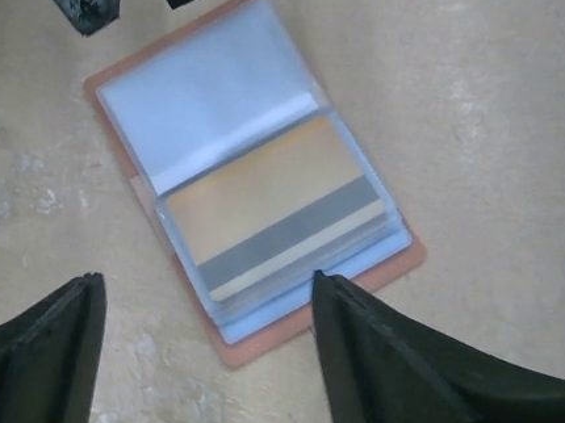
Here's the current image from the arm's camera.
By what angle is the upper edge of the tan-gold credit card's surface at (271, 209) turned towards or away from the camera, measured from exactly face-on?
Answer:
away by 14°
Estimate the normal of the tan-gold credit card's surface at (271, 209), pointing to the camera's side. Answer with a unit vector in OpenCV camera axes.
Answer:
x=-0.06, y=-0.24, z=-0.97
